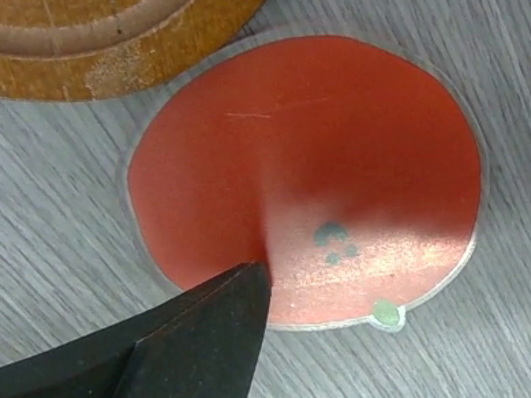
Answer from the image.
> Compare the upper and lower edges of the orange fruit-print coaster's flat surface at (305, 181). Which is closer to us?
Upper.
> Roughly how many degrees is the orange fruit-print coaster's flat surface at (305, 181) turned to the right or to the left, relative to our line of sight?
5° left.
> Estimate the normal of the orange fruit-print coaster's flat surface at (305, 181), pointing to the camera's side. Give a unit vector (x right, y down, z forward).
x=-0.13, y=0.41, z=-0.90
